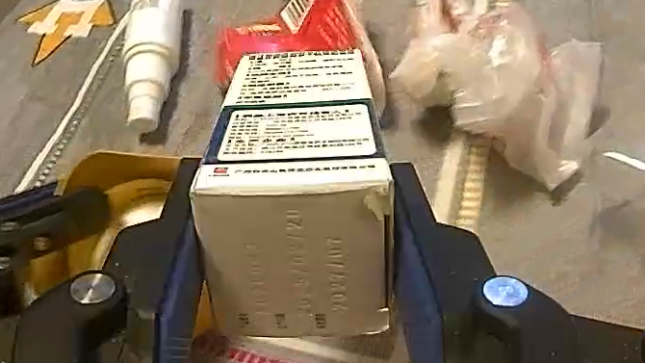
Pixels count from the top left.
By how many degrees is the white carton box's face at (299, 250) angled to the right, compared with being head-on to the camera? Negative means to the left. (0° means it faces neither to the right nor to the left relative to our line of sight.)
-3
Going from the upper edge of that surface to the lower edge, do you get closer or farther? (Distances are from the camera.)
Farther.
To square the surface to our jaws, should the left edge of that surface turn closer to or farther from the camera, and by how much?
Turn it 3° closer to the camera.
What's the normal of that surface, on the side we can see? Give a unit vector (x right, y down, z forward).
(-0.01, 0.47, -0.89)
